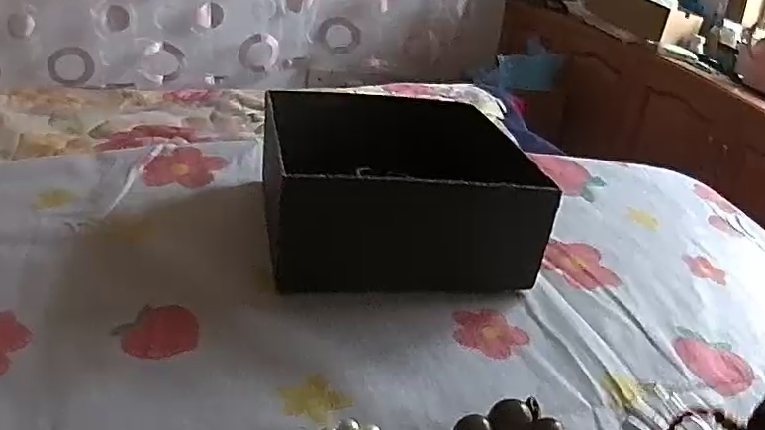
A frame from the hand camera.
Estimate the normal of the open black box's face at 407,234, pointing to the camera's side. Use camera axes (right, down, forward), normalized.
x=0.21, y=0.48, z=-0.85
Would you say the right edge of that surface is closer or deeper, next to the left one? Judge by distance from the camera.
Deeper.
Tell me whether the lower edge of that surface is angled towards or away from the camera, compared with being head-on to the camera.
Away.
